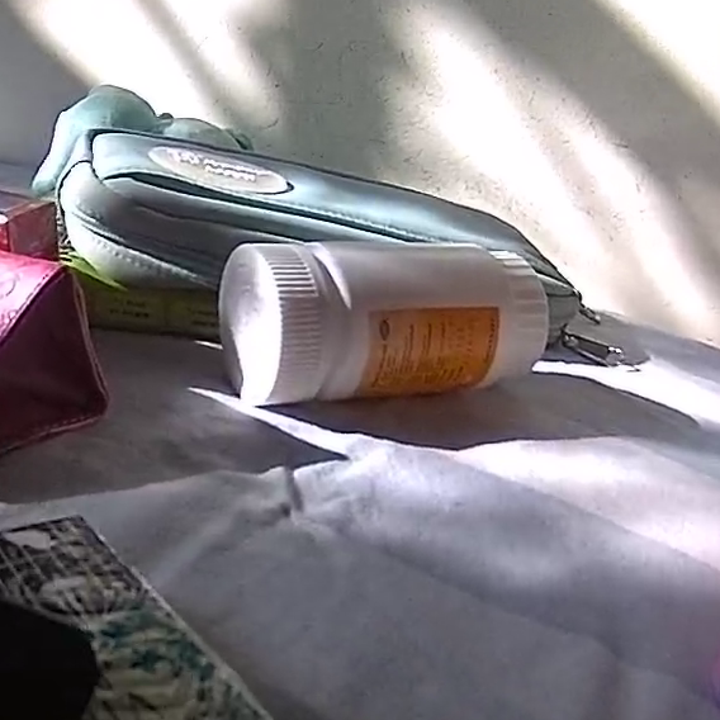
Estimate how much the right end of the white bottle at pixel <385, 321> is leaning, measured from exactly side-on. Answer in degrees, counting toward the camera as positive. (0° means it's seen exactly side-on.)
-31
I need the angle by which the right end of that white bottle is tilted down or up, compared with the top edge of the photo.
4° up.
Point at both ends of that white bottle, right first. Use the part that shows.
<548, 312> and <221, 334>
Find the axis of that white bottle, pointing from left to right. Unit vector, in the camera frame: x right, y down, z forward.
(0.88, -0.09, 0.47)
